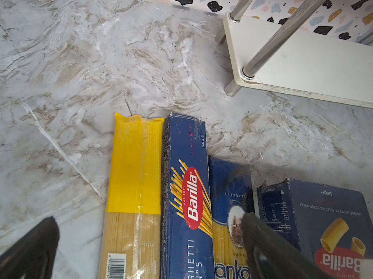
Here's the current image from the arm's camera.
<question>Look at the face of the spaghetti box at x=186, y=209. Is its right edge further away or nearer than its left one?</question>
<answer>Further away</answer>
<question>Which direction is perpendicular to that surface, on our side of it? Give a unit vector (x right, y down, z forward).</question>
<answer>[0.29, -0.38, -0.88]</answer>
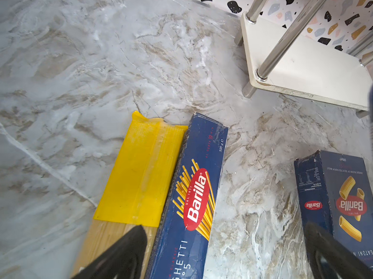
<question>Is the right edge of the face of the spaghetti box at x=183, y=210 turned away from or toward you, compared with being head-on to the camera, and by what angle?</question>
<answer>Away from me by 1 degree</answer>
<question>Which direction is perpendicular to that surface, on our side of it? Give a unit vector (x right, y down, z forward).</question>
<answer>[0.04, -0.38, -0.92]</answer>
